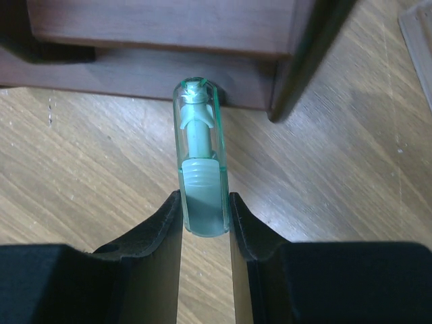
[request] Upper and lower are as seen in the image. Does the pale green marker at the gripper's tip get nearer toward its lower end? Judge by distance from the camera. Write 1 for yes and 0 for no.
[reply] 0
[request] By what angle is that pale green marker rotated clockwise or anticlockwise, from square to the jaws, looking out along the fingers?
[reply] 5 degrees anticlockwise
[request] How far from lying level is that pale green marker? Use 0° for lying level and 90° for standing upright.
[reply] 8 degrees
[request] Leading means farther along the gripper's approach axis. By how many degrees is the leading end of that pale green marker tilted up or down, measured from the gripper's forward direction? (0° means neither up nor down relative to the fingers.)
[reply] 50 degrees up
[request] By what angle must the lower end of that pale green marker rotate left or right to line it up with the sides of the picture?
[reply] turn it 5 degrees left
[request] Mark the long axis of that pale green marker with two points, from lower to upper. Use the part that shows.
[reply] 208,237 and 194,77
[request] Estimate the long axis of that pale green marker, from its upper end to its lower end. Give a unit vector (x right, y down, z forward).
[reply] [0.08, 0.98, 0.17]
